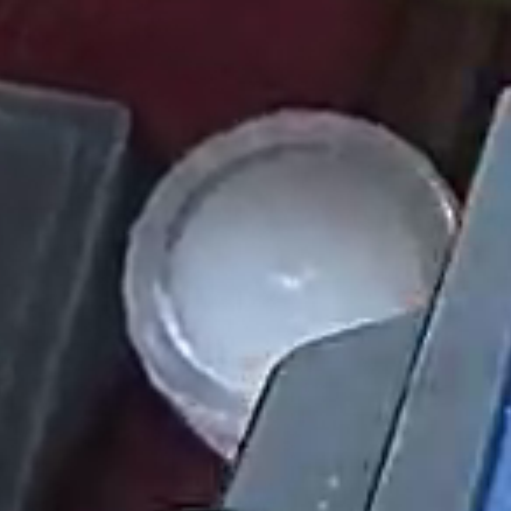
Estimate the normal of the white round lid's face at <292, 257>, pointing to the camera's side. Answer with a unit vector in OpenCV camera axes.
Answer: [-0.29, -0.39, -0.87]
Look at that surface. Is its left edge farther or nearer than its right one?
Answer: Farther
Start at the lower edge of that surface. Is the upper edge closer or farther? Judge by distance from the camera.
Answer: Farther
